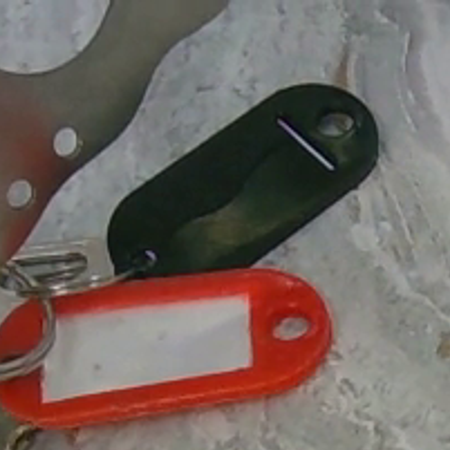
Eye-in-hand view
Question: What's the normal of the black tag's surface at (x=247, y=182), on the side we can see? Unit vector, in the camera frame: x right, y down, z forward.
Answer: (-0.29, -0.62, -0.73)

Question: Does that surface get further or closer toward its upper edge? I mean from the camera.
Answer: Further

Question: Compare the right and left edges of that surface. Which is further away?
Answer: Left

